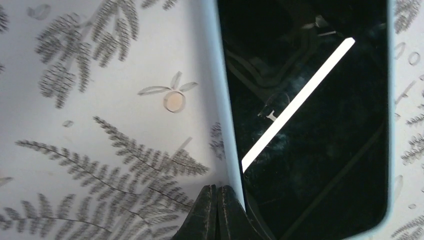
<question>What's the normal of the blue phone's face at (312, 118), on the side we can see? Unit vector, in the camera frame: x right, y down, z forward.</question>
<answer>[0.18, 0.16, -0.97]</answer>
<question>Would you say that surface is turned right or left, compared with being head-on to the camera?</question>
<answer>Right</answer>
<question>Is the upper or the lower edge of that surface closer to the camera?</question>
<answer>Upper</answer>
